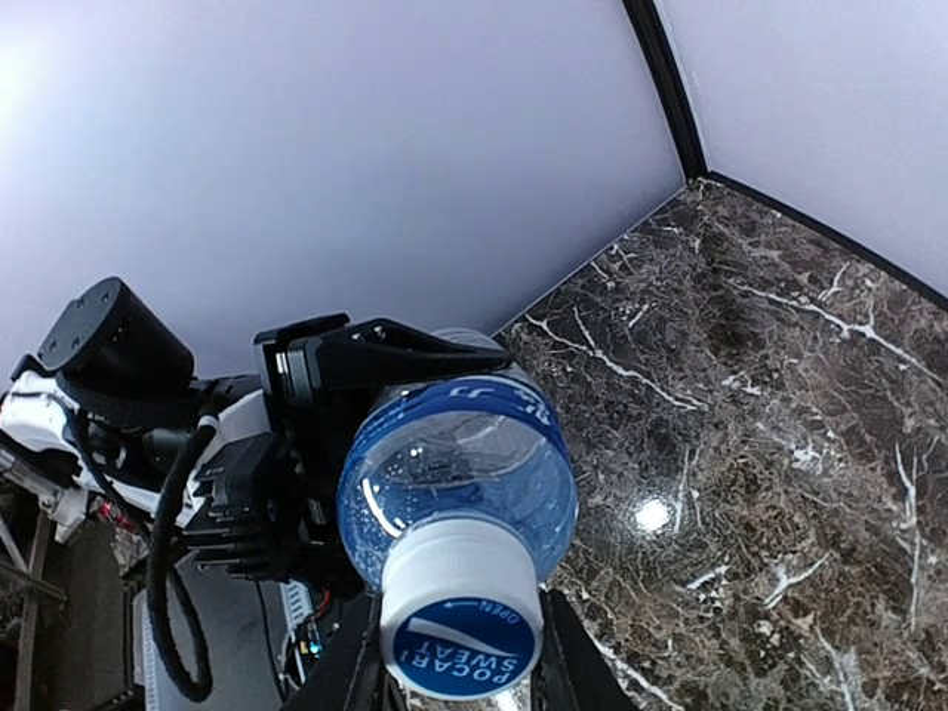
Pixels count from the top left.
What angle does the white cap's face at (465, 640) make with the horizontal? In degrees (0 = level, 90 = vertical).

58 degrees

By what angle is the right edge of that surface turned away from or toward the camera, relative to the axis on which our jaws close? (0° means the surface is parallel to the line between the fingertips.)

Away by 4 degrees

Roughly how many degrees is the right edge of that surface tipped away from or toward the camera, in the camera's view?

Away by 6 degrees

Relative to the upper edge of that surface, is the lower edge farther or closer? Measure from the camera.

Farther

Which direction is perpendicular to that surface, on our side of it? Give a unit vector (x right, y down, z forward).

[0.10, 0.14, -0.99]

